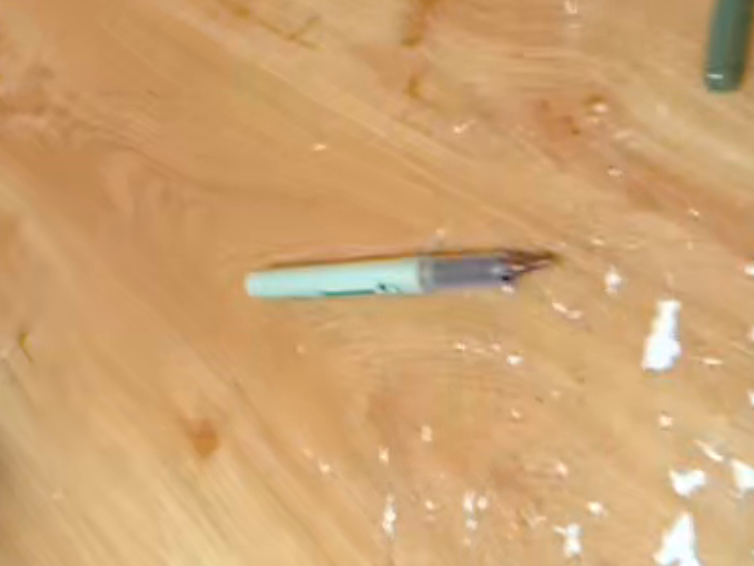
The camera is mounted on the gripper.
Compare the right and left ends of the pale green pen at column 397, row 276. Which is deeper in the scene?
Left
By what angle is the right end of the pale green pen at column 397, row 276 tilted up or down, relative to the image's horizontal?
3° up
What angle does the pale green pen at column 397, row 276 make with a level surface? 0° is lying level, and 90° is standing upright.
1°
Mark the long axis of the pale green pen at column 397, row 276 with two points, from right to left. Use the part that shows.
column 551, row 267 and column 246, row 285
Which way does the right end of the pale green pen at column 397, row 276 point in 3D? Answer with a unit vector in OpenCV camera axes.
x=0.81, y=-0.04, z=-0.59
